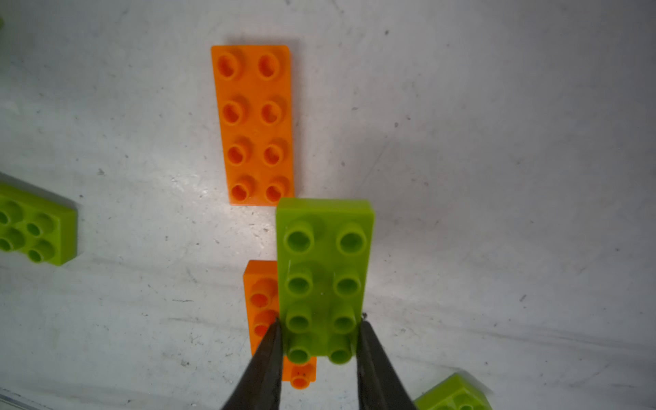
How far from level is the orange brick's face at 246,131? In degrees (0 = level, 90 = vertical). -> 2 deg
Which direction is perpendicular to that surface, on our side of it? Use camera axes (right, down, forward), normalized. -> [0.02, 0.31, -0.95]
